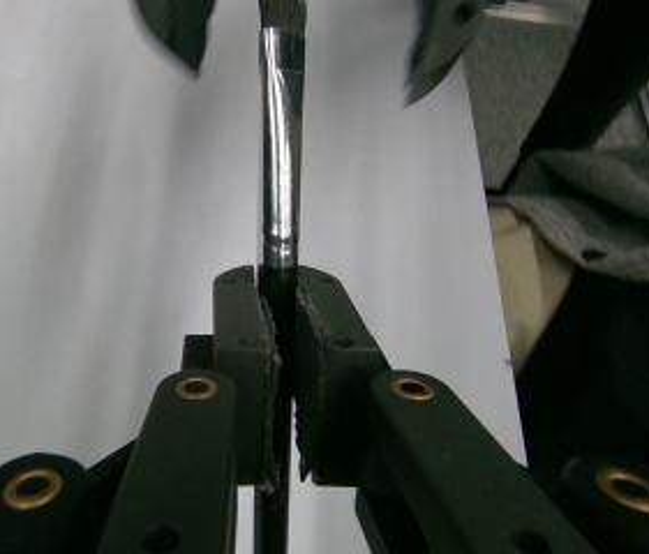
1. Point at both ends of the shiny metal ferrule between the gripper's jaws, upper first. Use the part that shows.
288,28 and 277,266
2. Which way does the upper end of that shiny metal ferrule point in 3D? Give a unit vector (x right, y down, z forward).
(0.06, -0.98, -0.17)
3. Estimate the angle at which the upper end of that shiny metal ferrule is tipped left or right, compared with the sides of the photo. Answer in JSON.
{"direction": "right", "degrees": 3}
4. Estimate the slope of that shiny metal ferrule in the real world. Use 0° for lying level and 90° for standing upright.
33 degrees
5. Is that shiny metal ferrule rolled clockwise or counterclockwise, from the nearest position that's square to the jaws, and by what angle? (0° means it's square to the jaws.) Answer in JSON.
{"direction": "clockwise", "degrees": 1}
